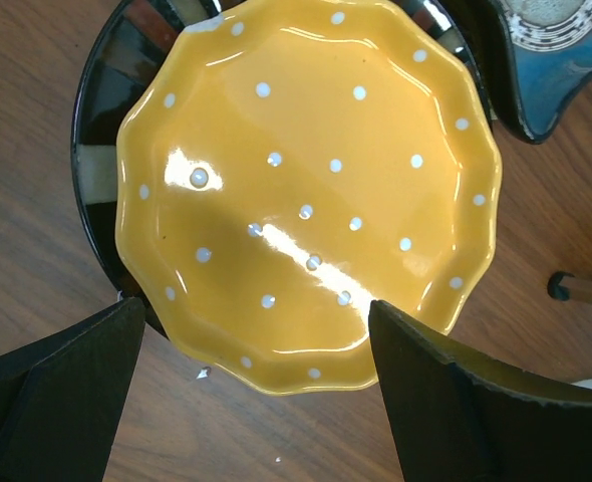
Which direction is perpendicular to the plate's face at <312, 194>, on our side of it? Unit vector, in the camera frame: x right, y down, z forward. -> [0.28, 0.09, -0.96]
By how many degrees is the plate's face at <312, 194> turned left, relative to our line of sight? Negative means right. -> -19
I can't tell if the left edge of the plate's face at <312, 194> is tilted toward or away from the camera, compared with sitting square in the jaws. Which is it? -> Toward.
